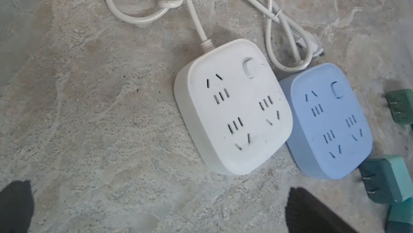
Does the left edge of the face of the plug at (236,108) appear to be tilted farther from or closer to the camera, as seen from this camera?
closer to the camera

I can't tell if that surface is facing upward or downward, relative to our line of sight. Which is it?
upward

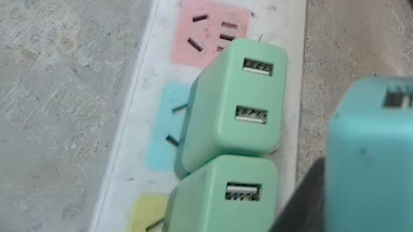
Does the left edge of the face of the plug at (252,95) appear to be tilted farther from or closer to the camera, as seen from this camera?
closer to the camera

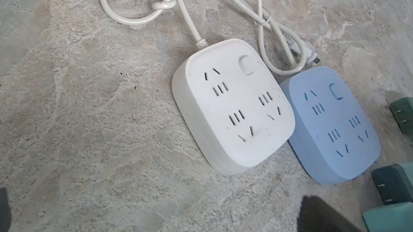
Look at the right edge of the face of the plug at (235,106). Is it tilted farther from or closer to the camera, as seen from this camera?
farther from the camera

